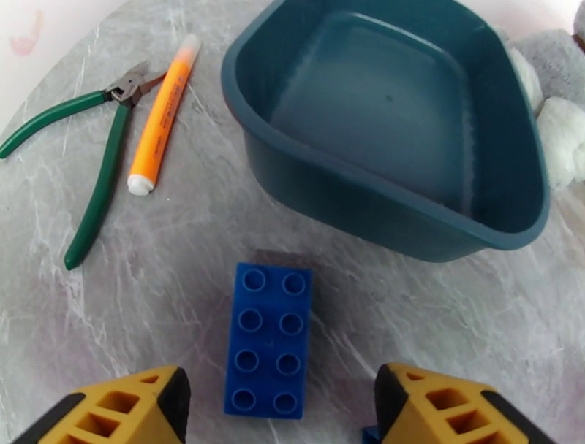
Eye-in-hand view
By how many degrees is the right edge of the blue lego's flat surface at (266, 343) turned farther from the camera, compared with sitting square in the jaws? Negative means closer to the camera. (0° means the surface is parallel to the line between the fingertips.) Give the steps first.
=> Normal (right, down, forward): x=0.11, y=-0.39, z=-0.92
Line between the fingertips: x=1.00, y=0.00, z=0.04
Result: 4
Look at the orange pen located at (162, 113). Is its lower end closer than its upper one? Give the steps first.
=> Ends: lower (138, 195); upper (194, 34)
Axis, upper to lower (right, down, forward): x=-0.01, y=0.92, z=-0.39
Result: yep
